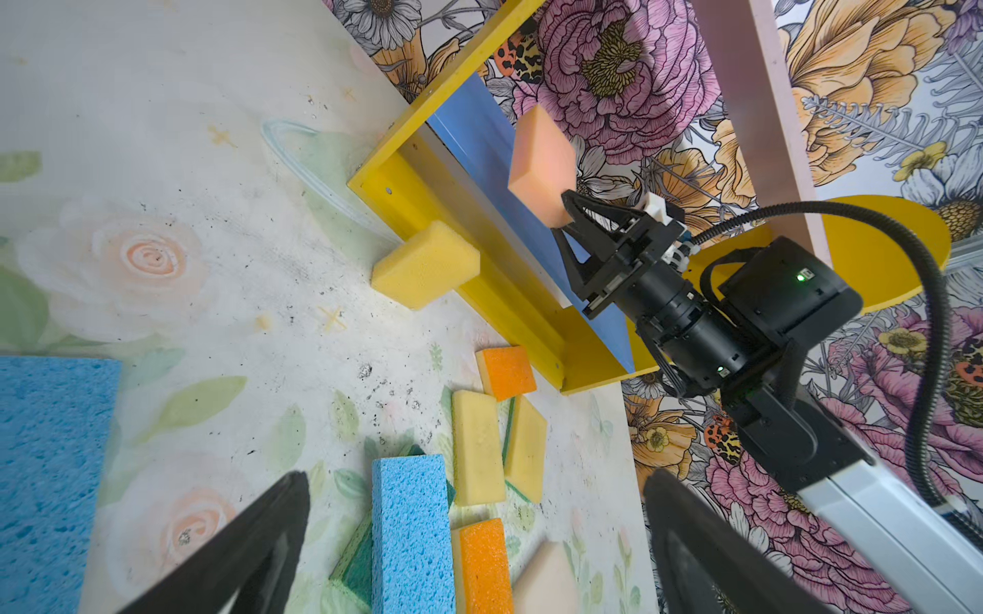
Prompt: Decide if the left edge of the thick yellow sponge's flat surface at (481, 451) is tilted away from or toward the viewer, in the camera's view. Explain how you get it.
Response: Normal (right, down, forward): (0.77, -0.35, -0.53)
Result: toward

